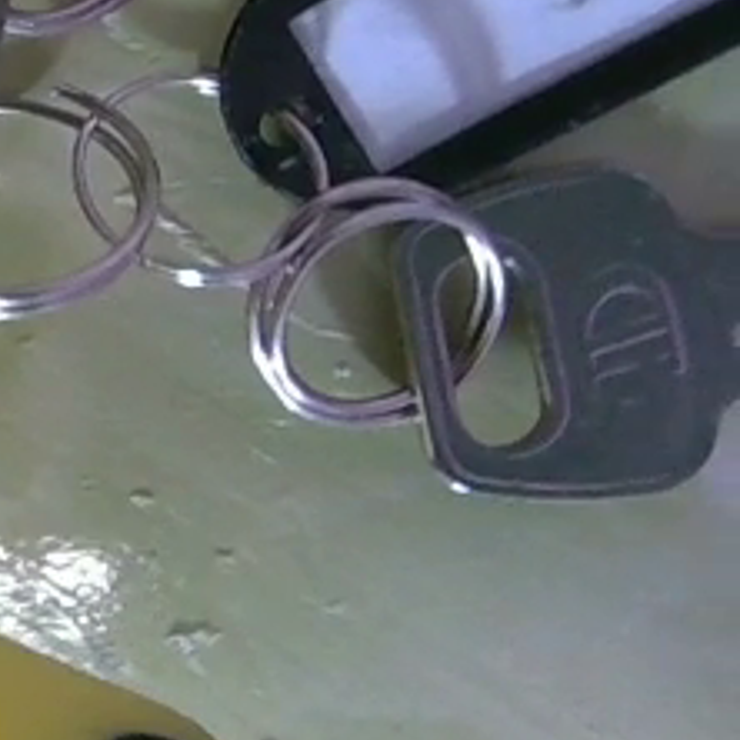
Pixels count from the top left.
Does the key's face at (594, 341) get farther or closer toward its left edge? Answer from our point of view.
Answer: Closer.
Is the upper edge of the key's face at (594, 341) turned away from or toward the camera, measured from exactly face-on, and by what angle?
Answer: 21 degrees toward the camera.
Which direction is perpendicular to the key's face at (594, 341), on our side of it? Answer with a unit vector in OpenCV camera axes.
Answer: (0.22, 0.36, -0.90)
